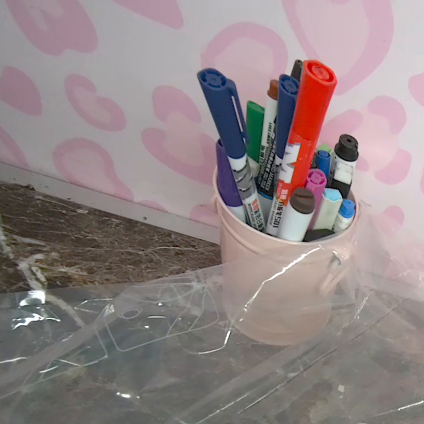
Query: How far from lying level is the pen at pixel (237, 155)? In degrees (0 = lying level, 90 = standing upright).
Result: 75°
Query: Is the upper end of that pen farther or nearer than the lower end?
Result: nearer
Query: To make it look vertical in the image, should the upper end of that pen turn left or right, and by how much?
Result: turn it right by 15°
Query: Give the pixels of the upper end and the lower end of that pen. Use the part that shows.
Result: (213, 68) and (257, 229)
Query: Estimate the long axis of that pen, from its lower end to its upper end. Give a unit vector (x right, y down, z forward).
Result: x=-0.21, y=-0.62, z=-0.76
